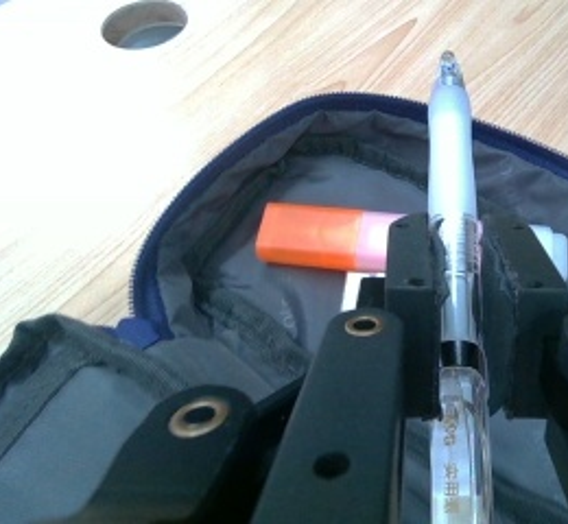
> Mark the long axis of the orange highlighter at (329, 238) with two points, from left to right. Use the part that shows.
(257, 230) and (398, 246)
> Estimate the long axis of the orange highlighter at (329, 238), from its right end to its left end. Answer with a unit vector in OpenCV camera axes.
x=-0.94, y=-0.11, z=0.33
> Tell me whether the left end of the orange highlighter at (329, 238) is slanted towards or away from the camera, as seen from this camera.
Away.
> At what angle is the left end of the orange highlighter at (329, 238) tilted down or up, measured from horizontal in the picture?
6° up.
